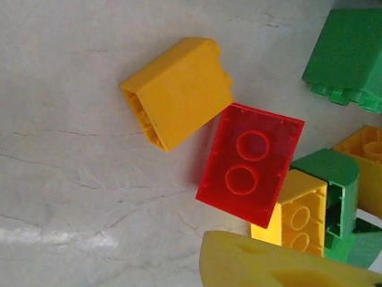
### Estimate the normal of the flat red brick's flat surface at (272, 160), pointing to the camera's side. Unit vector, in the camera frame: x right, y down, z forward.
x=-0.31, y=0.01, z=-0.95

